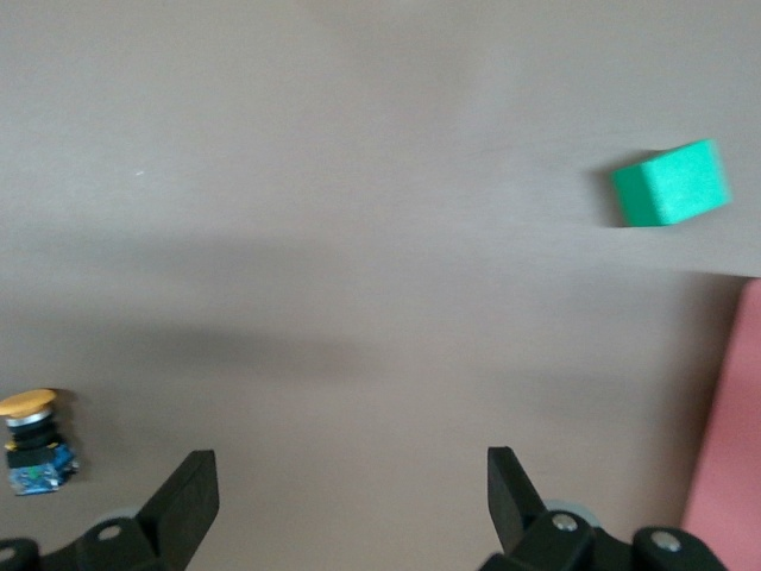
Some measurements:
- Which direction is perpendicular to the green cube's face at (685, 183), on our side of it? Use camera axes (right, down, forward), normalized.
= (-0.01, 0.08, -1.00)
